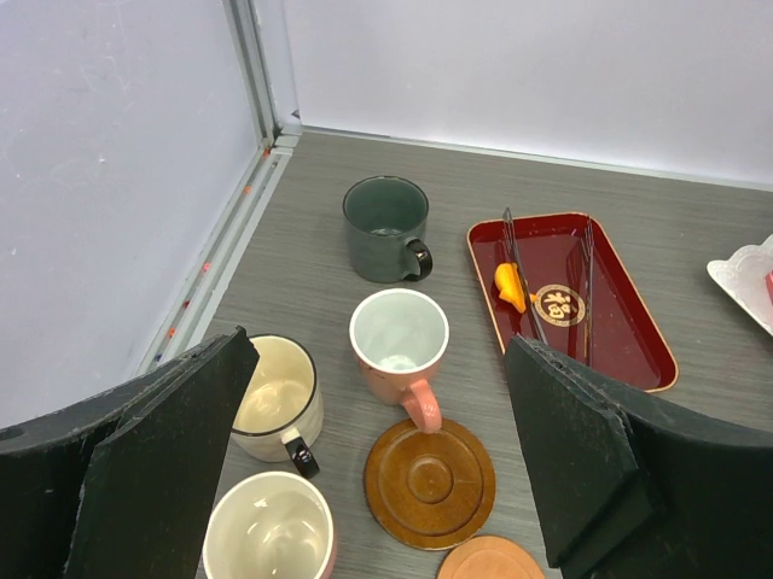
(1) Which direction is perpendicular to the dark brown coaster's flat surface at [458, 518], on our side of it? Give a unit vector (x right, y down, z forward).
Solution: (-0.01, -0.55, -0.84)
